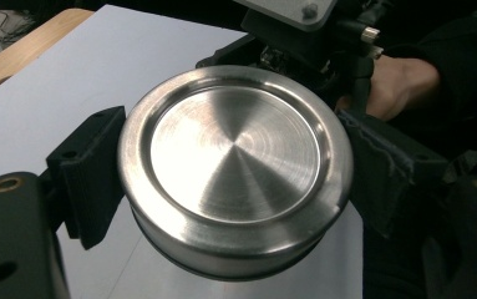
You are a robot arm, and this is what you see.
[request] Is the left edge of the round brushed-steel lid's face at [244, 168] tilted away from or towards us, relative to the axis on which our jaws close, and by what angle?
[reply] 0 degrees
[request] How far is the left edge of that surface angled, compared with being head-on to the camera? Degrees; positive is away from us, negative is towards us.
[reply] -6
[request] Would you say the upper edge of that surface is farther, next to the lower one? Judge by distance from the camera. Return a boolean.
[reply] true
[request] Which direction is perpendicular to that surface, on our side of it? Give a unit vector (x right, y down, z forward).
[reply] (0.07, -0.55, -0.83)
